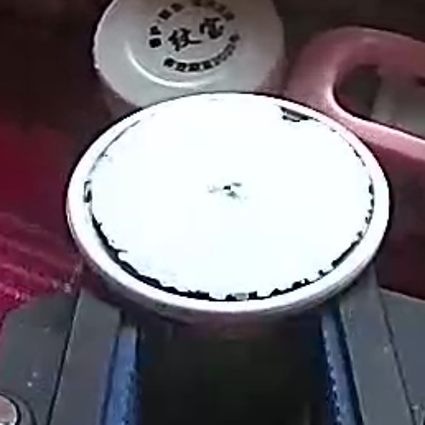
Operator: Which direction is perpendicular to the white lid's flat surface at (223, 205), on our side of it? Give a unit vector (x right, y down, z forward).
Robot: x=-0.02, y=-0.64, z=-0.76
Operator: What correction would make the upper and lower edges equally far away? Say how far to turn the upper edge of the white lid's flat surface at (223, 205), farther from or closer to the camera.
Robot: Turn it closer to the camera by 41°
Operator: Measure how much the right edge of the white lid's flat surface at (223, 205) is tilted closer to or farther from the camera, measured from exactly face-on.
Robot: Closer to the camera by 1°
